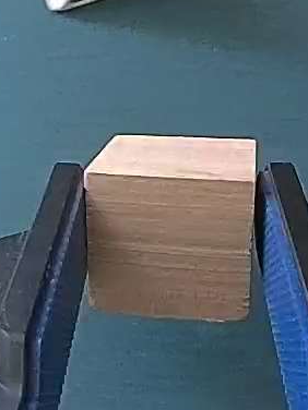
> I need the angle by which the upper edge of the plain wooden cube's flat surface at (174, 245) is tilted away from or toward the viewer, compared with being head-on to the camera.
33 deg toward
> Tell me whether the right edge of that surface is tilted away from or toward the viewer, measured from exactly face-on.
toward
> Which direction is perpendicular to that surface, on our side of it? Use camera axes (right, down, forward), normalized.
x=-0.16, y=0.48, z=-0.86
